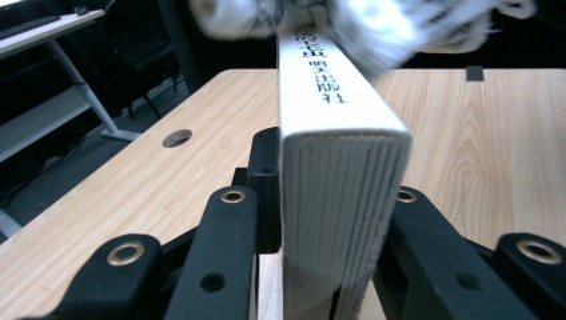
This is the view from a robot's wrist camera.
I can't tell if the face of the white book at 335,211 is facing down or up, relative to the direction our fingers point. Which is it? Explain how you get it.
Normal (right, down, forward): (-0.01, 0.53, -0.85)
Fingers: (0.00, -0.30, 0.95)
Result: Down.
